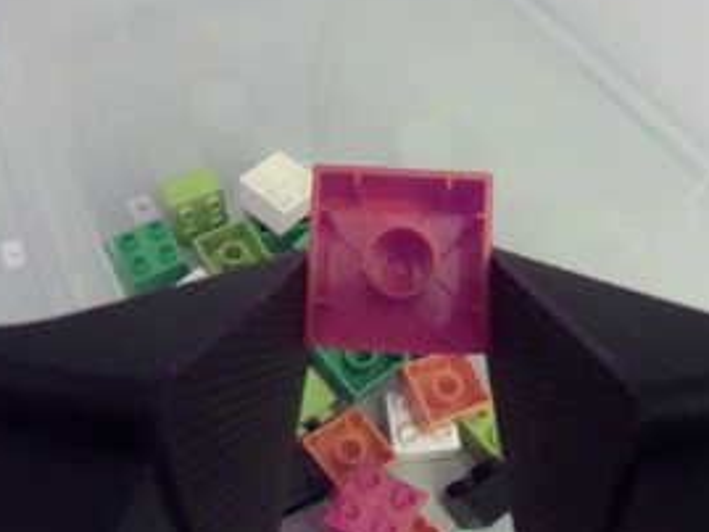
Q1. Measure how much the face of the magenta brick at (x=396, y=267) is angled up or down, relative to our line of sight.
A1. 2 degrees up

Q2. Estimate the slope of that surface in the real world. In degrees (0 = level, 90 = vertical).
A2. 31 degrees

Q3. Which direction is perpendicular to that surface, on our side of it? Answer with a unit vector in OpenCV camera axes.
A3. [-0.08, -0.03, -1.00]

